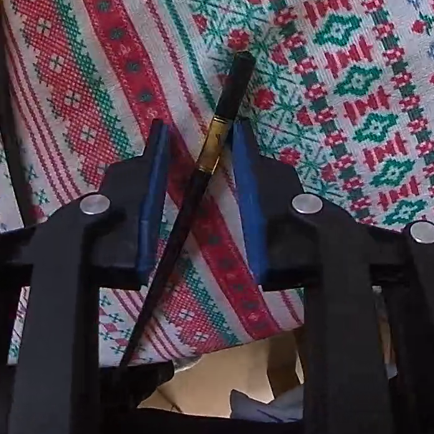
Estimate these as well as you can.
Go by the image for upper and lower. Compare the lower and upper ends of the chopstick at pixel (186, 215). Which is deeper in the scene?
Lower
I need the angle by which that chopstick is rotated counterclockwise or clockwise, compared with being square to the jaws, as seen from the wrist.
Clockwise by 18°
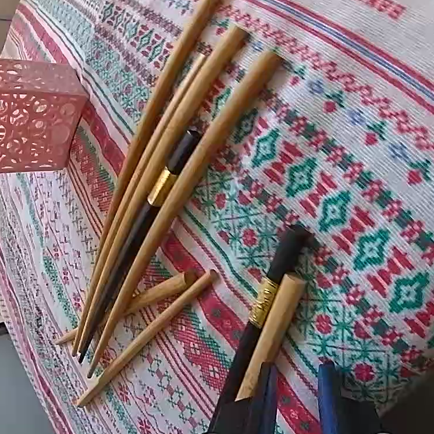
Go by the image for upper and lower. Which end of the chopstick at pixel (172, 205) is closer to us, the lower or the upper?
Upper
